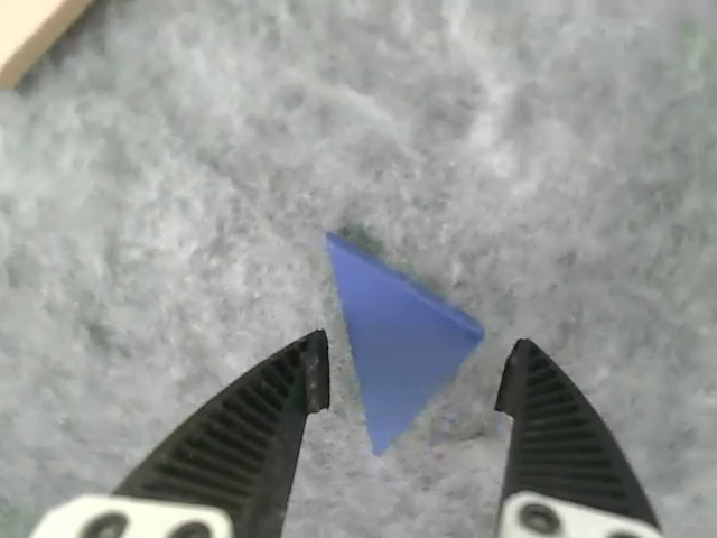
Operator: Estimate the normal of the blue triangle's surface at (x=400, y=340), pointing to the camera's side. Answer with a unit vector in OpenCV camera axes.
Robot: (-0.09, 0.39, -0.92)
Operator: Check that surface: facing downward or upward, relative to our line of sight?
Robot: Down.
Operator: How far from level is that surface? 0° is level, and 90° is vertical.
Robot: 6°.
